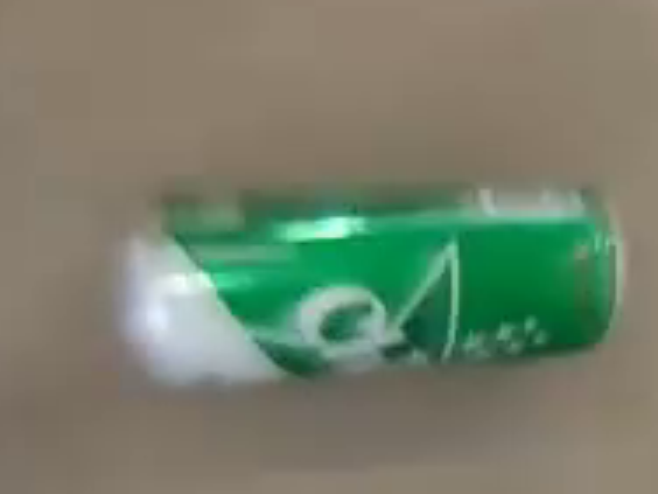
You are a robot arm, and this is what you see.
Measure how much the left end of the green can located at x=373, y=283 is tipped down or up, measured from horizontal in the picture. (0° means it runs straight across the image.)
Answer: 3 degrees down
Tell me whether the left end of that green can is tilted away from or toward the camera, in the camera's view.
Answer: toward the camera
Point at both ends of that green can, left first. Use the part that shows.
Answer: x=122, y=299 and x=625, y=271
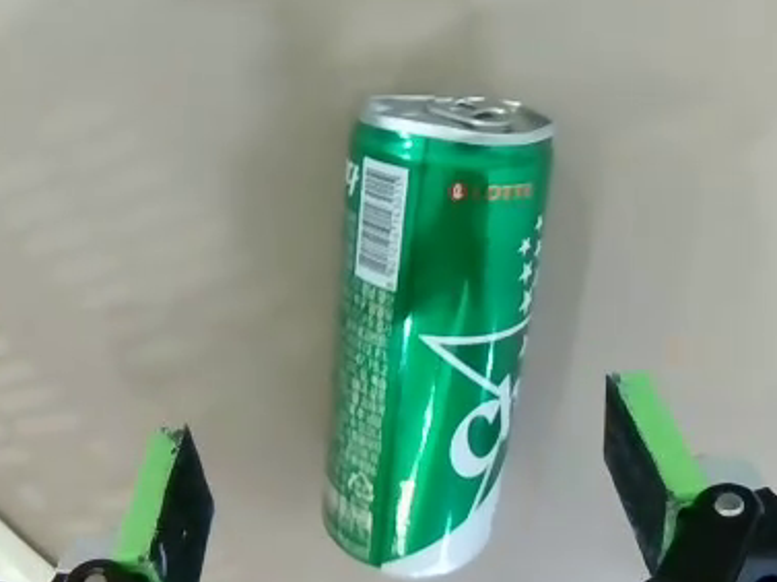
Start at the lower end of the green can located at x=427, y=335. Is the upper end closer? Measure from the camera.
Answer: yes
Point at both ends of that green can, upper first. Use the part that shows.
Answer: x=451, y=94 and x=399, y=575
